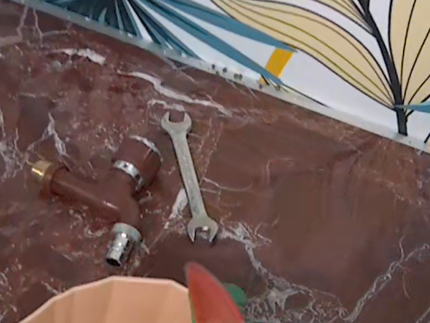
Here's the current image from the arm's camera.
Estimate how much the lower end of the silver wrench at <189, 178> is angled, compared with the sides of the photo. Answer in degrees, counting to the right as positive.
14
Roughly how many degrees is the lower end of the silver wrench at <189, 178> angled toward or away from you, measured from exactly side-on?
40 degrees toward me
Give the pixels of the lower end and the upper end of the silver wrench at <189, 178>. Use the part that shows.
<205, 245> and <173, 111>
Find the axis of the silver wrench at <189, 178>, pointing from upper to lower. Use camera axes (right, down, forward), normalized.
x=0.22, y=0.73, z=-0.65
